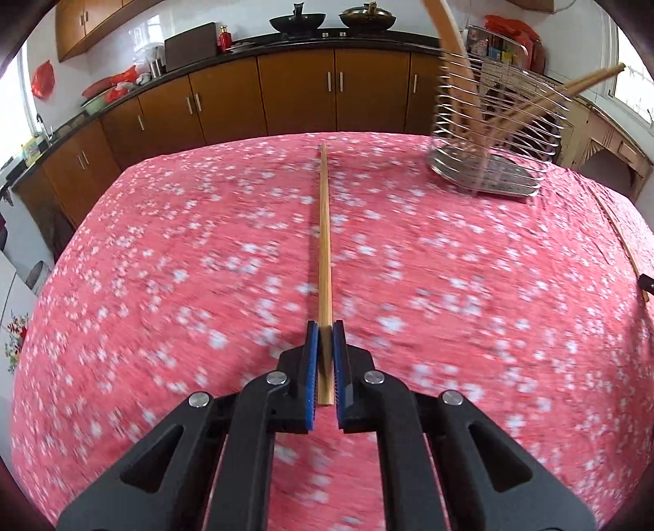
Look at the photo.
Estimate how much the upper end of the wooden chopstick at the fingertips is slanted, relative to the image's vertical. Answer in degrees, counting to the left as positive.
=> 1
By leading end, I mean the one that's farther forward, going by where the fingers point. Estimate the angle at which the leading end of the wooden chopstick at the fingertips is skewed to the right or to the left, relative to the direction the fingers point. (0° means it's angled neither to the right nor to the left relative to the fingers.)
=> 0 deg.
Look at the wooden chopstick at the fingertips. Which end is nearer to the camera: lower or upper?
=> The lower end.
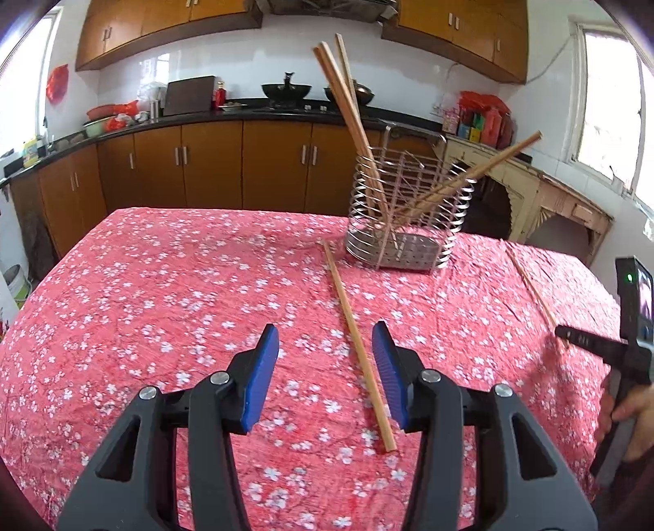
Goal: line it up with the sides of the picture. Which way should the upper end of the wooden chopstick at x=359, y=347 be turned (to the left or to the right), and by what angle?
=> Turn it to the right by 18 deg.
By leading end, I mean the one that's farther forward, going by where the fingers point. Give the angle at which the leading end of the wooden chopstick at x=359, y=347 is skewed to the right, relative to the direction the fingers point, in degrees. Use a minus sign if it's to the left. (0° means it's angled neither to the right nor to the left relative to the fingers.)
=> -11
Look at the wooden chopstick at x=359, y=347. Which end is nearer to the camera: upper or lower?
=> The lower end.
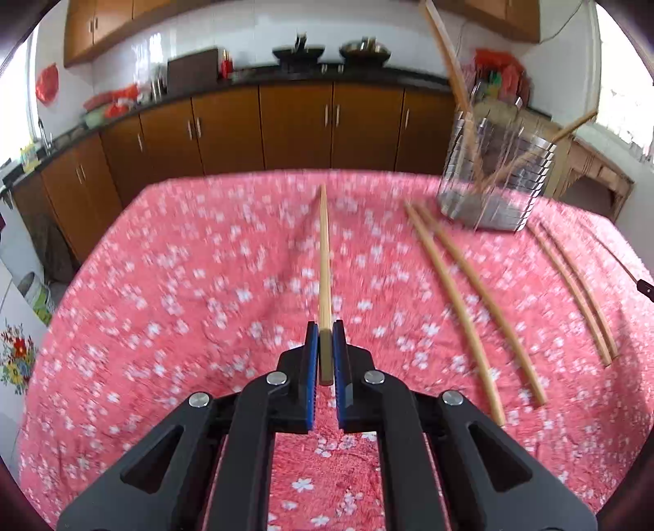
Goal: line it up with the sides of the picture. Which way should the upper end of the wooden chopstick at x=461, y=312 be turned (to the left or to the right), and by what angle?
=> Turn it to the right by 23 deg.
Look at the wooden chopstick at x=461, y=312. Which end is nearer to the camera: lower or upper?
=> The lower end.
